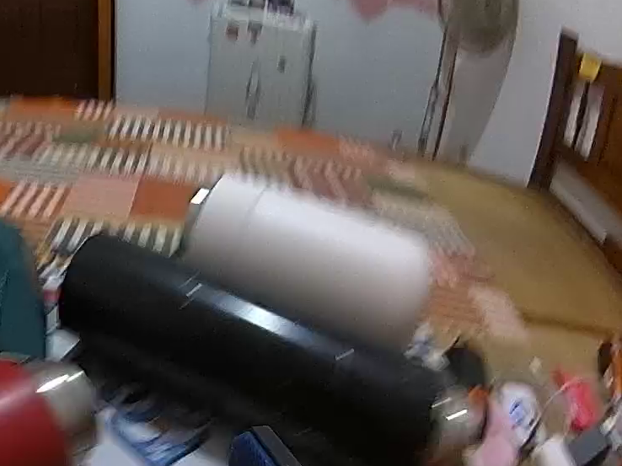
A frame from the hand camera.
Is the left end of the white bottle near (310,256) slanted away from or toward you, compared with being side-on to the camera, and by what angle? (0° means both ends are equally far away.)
6° away

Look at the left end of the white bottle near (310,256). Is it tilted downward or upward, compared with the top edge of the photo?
up

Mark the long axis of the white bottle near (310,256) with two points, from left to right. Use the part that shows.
(188,211) and (427,307)

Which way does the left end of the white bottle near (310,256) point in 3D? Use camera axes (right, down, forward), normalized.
[-0.94, -0.33, 0.11]

